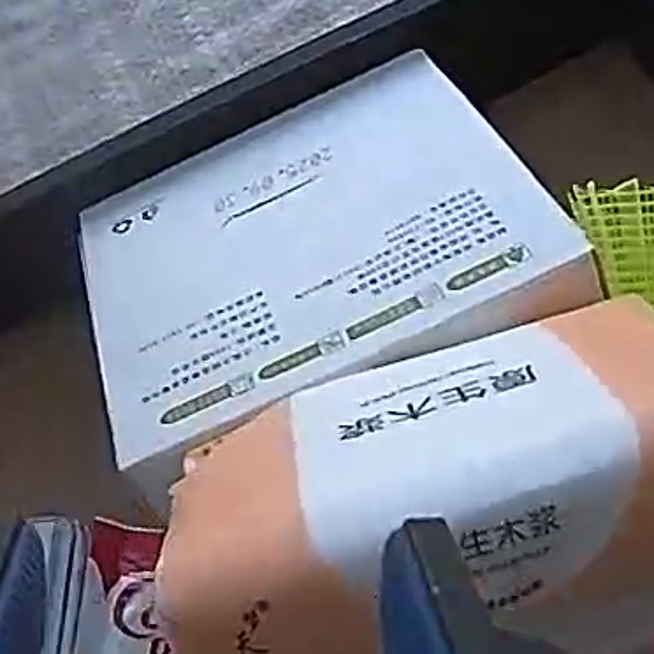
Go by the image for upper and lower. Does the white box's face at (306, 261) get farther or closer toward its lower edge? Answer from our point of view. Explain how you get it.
Normal (right, down, forward): [-0.34, -0.69, -0.64]
Result: Closer
